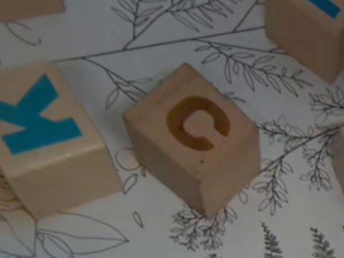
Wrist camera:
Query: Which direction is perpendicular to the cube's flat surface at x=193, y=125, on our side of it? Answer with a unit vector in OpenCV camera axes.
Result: [-0.06, -0.50, -0.87]
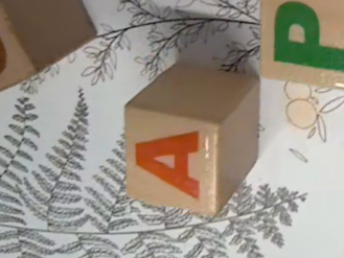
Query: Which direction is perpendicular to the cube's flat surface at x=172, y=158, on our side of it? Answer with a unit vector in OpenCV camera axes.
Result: [-0.46, 0.45, -0.77]
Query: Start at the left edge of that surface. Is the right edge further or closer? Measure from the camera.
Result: closer
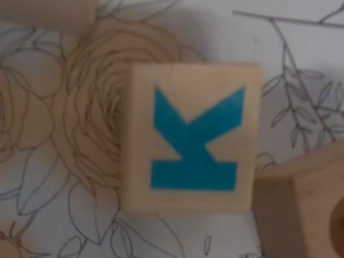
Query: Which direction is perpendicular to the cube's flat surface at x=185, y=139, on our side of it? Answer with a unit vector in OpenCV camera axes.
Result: [0.18, -0.12, -0.97]
